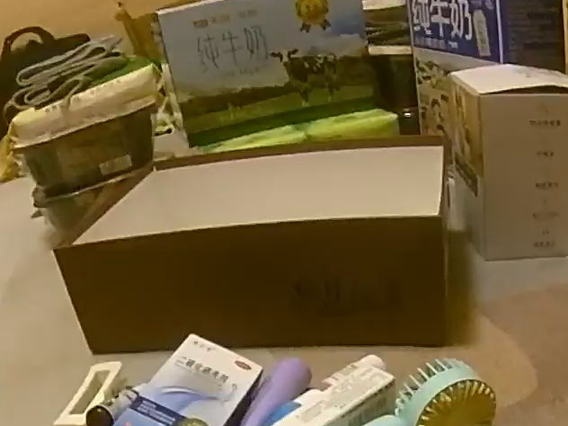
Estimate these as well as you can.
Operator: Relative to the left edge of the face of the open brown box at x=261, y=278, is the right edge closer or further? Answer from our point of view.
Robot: Closer
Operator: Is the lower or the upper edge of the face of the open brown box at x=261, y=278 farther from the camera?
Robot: The lower edge
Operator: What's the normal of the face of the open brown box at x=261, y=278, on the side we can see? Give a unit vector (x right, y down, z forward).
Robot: [-0.22, 0.38, -0.90]
